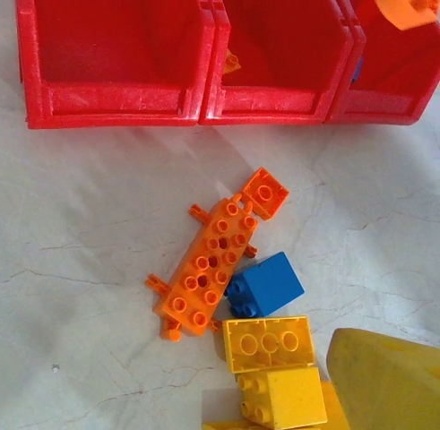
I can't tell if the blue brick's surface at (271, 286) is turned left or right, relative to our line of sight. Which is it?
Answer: Right
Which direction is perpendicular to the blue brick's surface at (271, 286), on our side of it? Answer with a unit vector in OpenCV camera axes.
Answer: (0.42, -0.34, -0.84)
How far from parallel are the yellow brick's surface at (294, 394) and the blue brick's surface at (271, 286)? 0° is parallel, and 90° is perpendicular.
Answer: 2°
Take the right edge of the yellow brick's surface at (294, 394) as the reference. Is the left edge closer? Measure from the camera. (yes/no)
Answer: Yes
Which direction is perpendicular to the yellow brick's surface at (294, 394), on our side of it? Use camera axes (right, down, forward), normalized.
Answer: (0.45, -0.33, -0.83)
